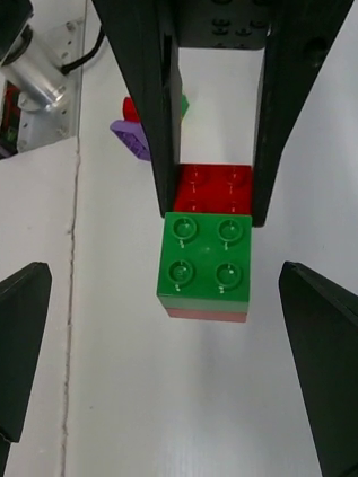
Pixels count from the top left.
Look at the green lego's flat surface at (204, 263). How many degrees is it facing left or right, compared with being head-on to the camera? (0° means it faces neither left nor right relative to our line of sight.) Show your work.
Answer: Normal (right, down, forward): x=-0.11, y=-0.38, z=-0.92
Result: left by 3 degrees
